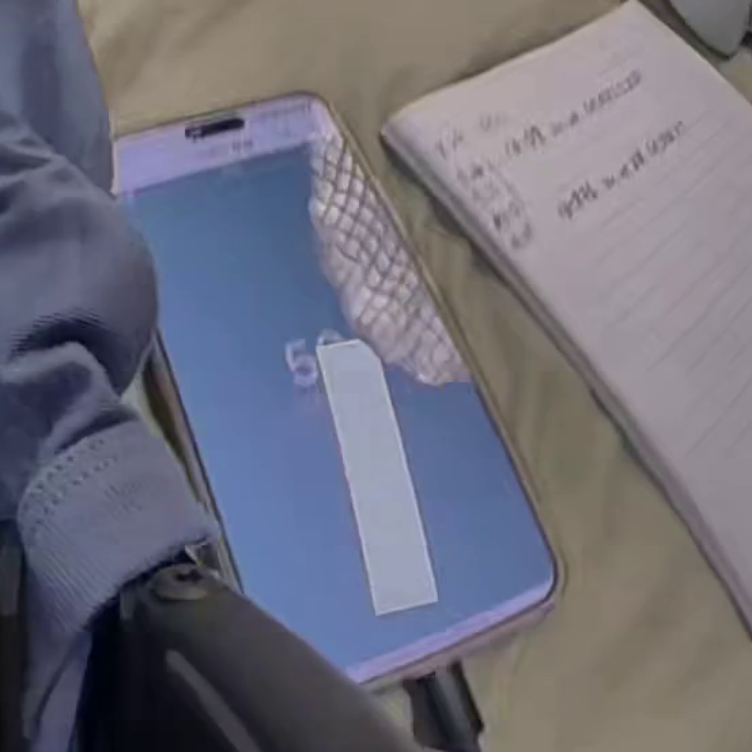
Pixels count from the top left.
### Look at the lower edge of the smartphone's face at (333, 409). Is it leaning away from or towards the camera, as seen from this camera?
Towards.

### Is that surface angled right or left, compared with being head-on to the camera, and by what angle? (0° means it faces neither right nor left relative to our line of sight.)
15° right.

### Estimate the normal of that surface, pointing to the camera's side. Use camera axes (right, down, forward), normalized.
[0.29, -0.37, -0.88]

